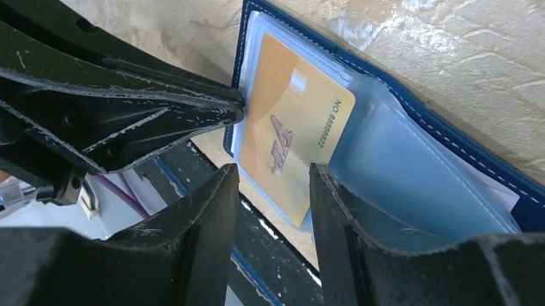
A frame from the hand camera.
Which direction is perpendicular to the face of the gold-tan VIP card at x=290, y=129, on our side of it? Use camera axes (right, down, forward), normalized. (-0.74, 0.34, -0.58)
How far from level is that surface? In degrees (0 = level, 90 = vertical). 1 deg
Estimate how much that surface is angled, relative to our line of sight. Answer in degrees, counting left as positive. 48
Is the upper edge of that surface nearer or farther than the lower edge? nearer
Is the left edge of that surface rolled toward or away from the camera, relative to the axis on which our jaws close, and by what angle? away by 48 deg
